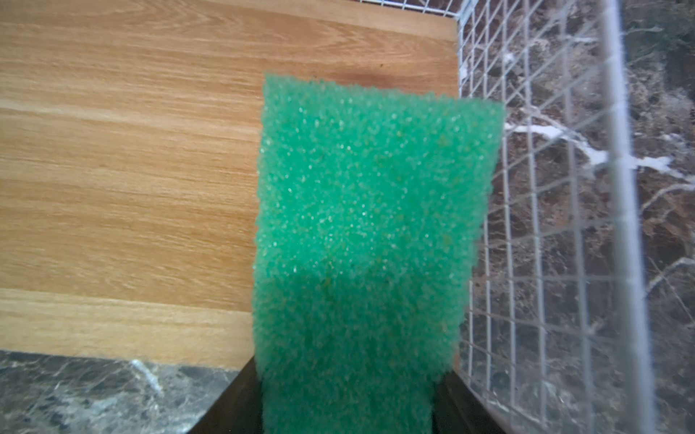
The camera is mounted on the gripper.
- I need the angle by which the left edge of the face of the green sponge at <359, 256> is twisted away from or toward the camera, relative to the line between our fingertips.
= 2° away from the camera
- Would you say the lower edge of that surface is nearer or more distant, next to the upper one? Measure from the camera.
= more distant
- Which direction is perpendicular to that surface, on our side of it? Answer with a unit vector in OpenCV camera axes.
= (-0.02, 0.08, -1.00)
